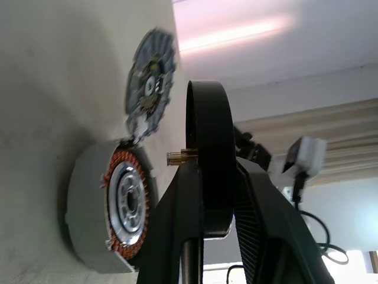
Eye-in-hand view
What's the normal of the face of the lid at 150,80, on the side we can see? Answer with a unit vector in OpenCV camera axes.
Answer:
[0.80, 0.36, -0.48]
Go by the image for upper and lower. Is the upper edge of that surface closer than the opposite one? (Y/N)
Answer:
Y
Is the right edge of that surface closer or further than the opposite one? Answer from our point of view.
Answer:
further
